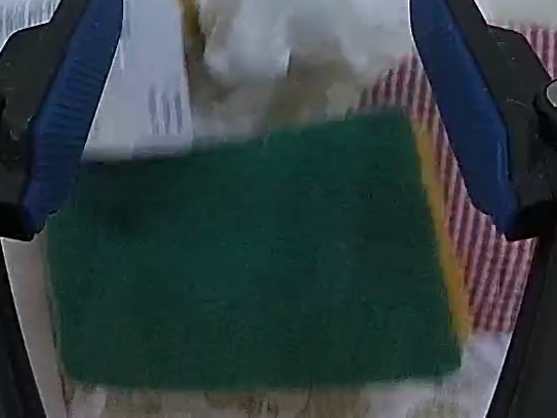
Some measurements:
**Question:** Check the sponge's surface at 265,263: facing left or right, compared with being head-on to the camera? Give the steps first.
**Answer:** Normal (right, down, forward): x=-0.29, y=0.05, z=-0.95
Result: left

